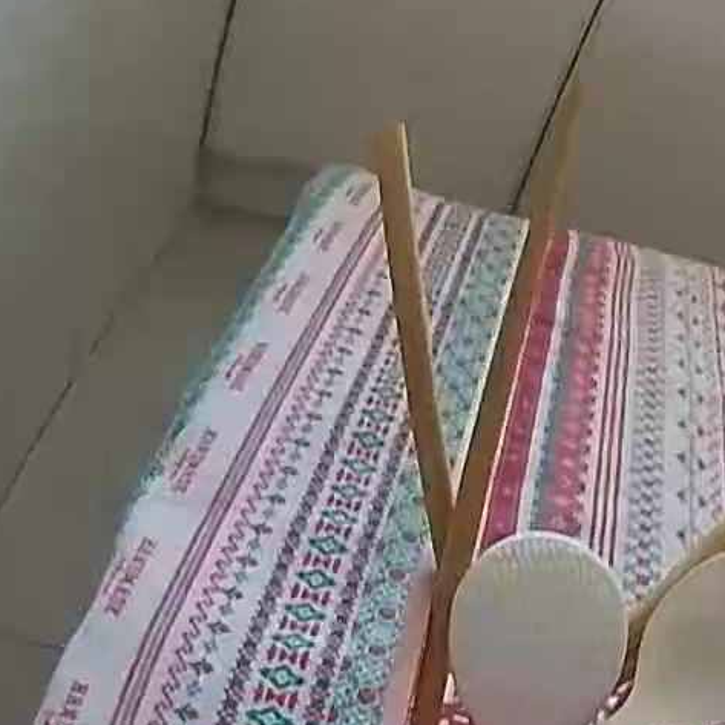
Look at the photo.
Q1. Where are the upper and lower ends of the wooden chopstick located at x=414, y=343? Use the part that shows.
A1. x=388, y=123 and x=449, y=565

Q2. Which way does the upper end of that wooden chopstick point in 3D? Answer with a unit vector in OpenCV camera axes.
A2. (-0.17, -0.98, -0.05)

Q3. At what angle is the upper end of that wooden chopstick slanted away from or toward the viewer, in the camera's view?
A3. Toward by 2 deg.

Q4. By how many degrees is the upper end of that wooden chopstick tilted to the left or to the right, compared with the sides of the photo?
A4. Left by 8 deg.

